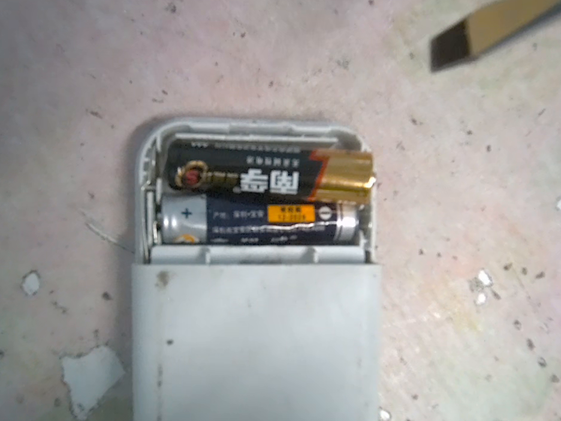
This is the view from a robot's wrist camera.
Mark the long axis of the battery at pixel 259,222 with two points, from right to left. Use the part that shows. 358,226 and 160,218
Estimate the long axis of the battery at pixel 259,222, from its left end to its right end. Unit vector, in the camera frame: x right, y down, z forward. (0.99, 0.04, 0.15)
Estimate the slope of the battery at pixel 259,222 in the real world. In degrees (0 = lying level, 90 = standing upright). 1°
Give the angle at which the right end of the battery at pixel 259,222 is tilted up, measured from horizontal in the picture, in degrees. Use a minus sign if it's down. -2
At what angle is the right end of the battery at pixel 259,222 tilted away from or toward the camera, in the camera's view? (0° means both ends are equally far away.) 6° away from the camera
